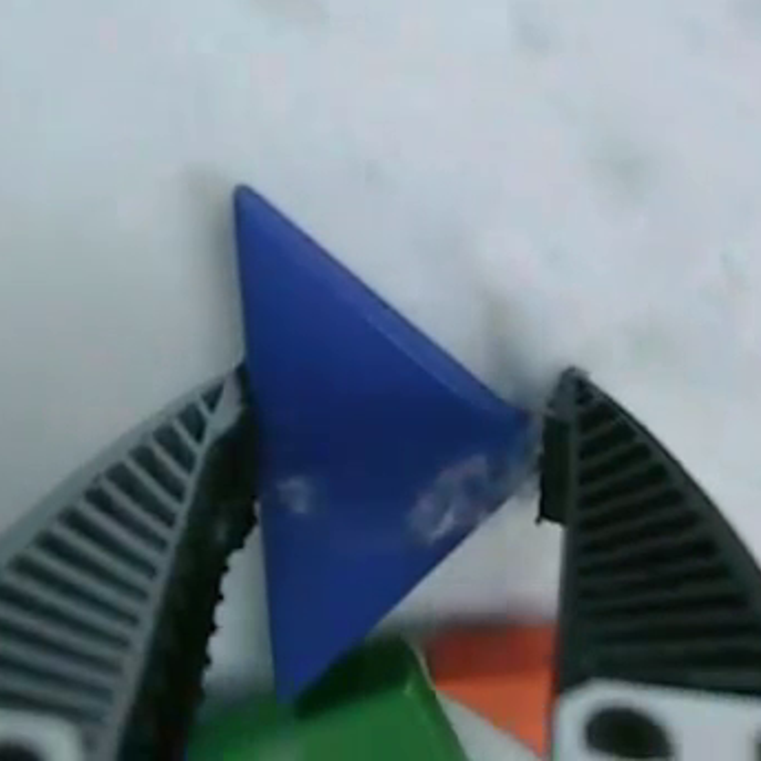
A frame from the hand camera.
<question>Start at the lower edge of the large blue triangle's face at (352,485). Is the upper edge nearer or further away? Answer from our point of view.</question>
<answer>Nearer</answer>
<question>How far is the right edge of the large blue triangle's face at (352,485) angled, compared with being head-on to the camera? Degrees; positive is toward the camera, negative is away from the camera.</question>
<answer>5</answer>
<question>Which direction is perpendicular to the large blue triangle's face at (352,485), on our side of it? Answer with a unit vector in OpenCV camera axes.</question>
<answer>(-0.05, 0.42, -0.91)</answer>
